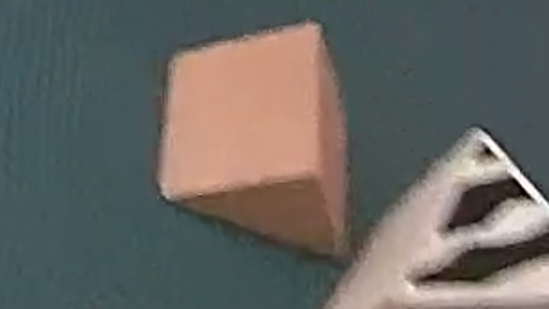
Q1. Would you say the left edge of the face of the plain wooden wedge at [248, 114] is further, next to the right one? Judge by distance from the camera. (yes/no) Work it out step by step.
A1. Normal (right, down, forward): (-0.26, -0.53, -0.81)
Result: Yes.

